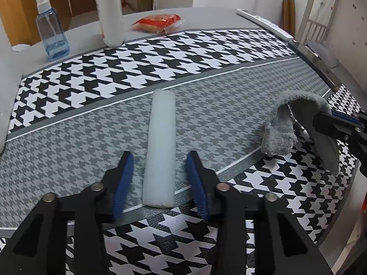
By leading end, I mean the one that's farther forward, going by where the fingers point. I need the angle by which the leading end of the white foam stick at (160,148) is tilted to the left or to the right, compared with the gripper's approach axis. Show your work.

Ends: upper (162,89); lower (158,207)
Axis, lower to upper (right, down, forward): x=-0.04, y=-0.86, z=0.50
Fingers: x=-0.15, y=-0.41, z=0.90
Result: 3 degrees to the right

